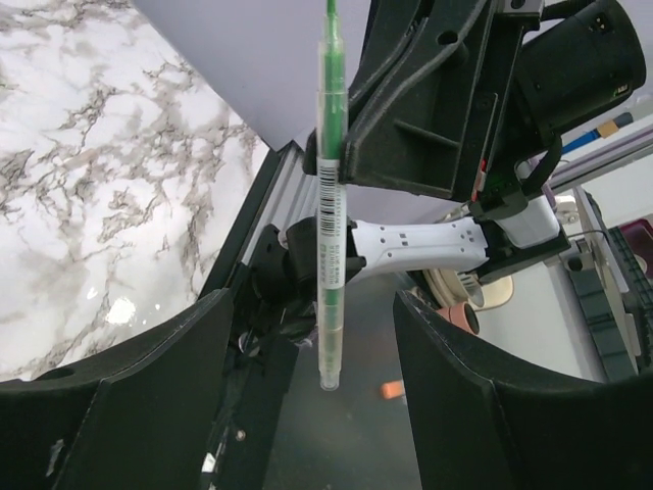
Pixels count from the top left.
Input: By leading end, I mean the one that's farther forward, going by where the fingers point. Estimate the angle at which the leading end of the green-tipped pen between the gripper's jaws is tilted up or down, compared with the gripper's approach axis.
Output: up by 66 degrees
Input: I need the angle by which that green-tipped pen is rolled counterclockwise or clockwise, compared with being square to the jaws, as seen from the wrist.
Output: clockwise by 1 degree
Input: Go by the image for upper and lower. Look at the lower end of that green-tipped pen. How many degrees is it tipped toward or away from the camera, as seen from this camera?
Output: away by 24 degrees
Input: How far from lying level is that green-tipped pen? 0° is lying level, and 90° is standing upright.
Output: 35 degrees
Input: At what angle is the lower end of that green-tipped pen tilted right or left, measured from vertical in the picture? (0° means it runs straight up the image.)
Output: 0 degrees
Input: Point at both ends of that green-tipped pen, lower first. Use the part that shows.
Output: 330,390 and 332,0
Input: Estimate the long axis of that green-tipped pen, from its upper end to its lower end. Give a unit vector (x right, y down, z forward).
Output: [0.00, 0.90, 0.43]
